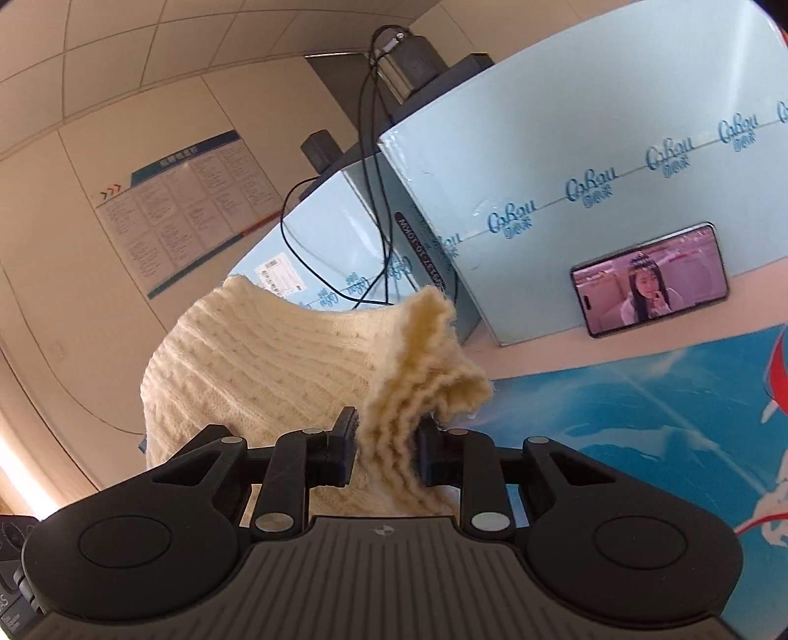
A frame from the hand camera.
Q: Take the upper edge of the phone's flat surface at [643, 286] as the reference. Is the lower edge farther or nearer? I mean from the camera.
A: farther
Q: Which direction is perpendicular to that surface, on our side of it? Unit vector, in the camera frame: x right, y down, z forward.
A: [-0.57, 0.26, -0.78]
